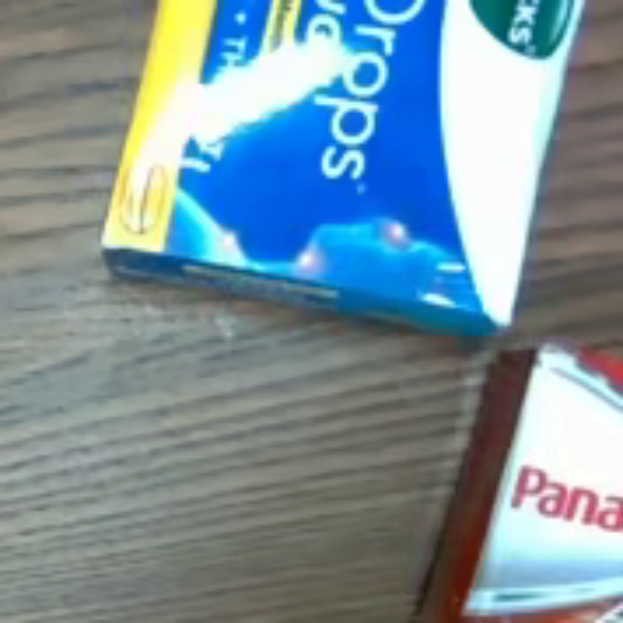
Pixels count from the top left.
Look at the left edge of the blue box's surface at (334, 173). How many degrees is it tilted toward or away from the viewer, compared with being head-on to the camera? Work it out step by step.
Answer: Normal (right, down, forward): [0.09, -0.10, -0.99]
Result: 6° toward
